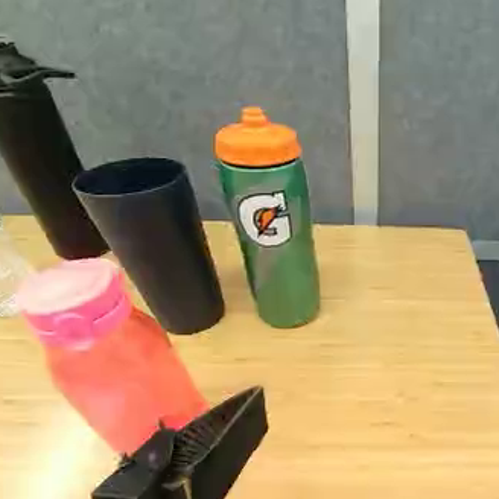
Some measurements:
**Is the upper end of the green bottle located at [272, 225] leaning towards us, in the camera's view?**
yes

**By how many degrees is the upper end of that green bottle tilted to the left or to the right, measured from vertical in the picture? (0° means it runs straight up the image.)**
left by 12°

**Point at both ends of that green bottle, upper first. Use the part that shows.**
[247, 107] and [294, 326]

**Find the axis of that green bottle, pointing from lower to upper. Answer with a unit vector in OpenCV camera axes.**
x=-0.19, y=-0.86, z=-0.47

